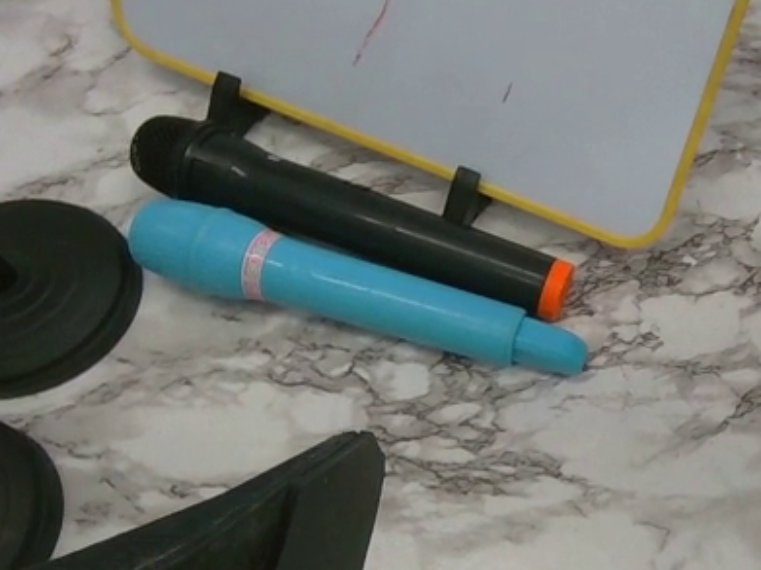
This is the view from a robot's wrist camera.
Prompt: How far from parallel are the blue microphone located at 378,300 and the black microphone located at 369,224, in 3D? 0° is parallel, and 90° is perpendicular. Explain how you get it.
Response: Ends: right 586,362; left 131,226
Axis, left to right (right, down, forward): [0.92, 0.28, -0.27]
Other ends: right 566,295; left 133,139
Other axis, left to right: [0.89, 0.33, -0.31]
Result: 4°.

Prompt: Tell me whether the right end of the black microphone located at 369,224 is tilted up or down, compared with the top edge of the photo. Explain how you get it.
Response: Ends: right 566,295; left 133,139
Result: Down.

